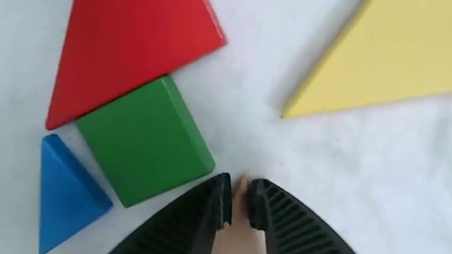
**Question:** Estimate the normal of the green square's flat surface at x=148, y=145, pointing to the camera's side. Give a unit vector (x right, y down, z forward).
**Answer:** [-0.17, 0.25, -0.95]

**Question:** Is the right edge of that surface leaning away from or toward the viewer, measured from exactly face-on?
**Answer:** Toward the viewer

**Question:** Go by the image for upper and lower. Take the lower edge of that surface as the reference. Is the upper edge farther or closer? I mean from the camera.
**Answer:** Closer

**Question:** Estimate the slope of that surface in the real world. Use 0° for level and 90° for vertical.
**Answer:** 2 deg

